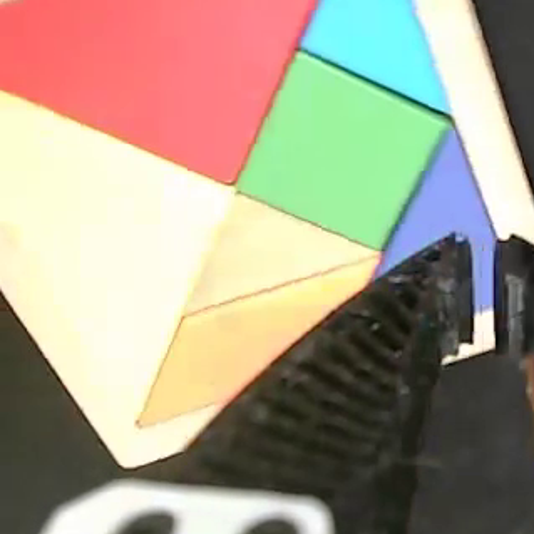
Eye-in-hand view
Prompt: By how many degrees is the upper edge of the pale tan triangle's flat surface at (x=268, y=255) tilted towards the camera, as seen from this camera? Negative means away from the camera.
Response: 26

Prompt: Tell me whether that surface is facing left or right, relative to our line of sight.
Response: Left

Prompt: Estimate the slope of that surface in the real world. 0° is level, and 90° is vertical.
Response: 1 degree

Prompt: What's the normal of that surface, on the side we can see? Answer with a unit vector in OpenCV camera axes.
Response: [-0.20, 0.44, -0.87]

